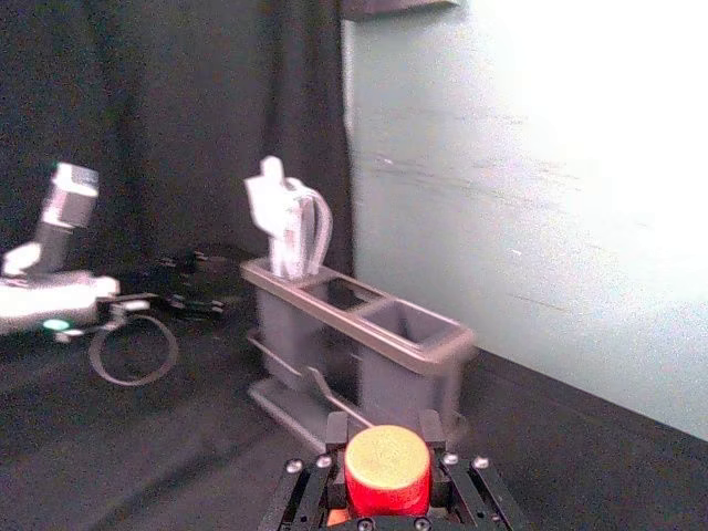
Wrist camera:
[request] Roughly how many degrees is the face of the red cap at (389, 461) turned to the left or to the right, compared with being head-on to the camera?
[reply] 3° to the left.
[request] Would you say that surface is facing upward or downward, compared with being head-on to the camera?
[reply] Upward.
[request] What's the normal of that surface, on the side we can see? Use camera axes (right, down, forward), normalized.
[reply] x=-0.07, y=-0.94, z=-0.34
